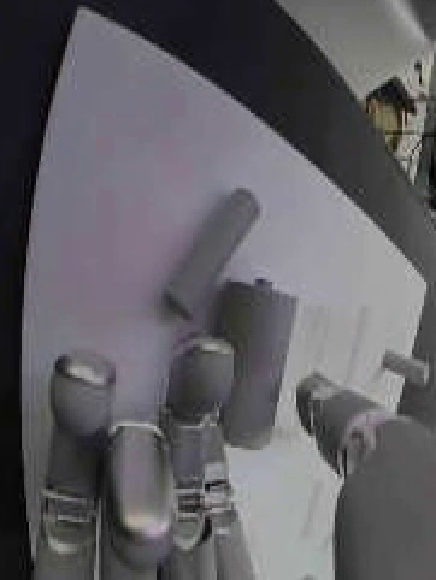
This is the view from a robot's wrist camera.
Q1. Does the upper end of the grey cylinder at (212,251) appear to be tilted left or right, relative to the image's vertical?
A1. Right

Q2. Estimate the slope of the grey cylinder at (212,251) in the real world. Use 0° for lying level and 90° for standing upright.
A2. 4 degrees

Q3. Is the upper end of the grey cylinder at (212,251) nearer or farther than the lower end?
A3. Farther

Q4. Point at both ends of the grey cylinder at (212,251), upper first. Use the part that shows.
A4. (250,192) and (176,310)

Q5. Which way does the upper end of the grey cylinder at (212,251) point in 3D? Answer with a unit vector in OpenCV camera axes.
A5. [0.55, -0.76, 0.35]

